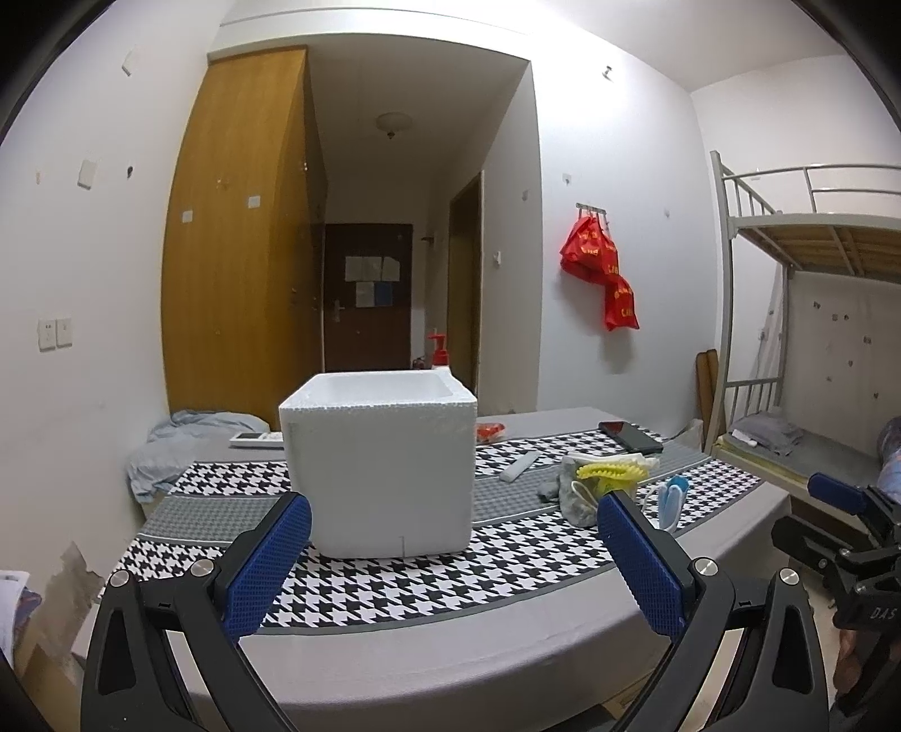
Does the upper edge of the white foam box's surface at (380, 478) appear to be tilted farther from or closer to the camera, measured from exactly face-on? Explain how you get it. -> Normal (right, down, forward): [0.17, 0.14, -0.98]
Result: Closer
